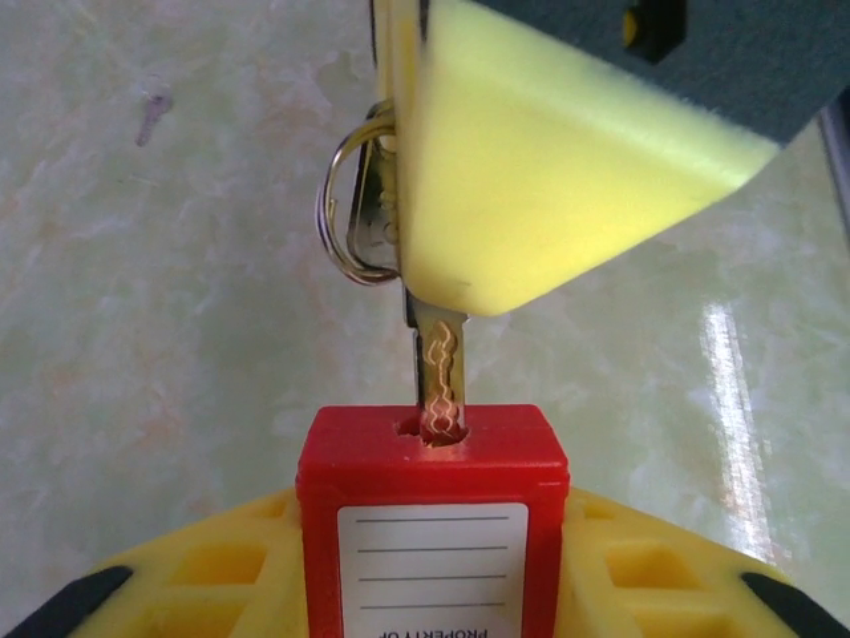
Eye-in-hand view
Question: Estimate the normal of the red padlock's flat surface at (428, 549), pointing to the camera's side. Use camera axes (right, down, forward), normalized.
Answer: (0.03, 0.23, -0.97)

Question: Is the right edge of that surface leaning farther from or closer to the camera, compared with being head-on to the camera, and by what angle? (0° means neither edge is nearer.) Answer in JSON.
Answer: {"direction": "farther", "degrees": 3}

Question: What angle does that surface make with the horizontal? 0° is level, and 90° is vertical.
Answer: 36 deg

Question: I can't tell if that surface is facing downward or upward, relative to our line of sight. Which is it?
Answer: down

